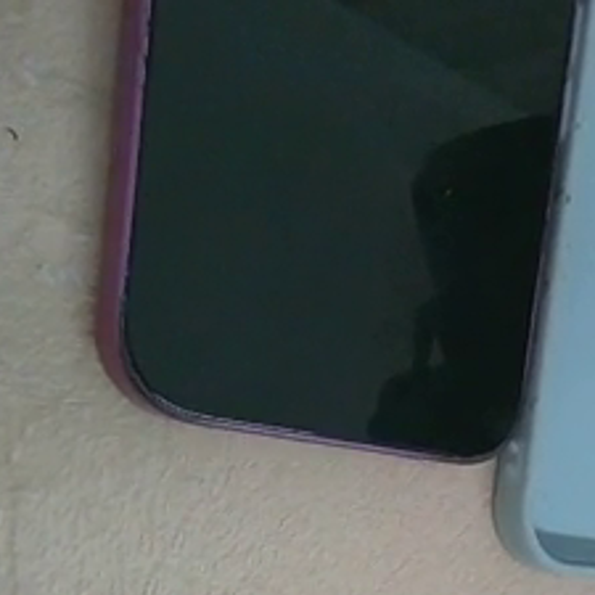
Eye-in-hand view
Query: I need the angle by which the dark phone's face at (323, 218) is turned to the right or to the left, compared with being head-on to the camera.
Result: right by 29°
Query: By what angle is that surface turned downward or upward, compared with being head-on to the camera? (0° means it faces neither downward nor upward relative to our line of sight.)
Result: up by 6°
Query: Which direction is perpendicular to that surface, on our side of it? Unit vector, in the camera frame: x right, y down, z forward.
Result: x=0.46, y=-0.05, z=-0.89
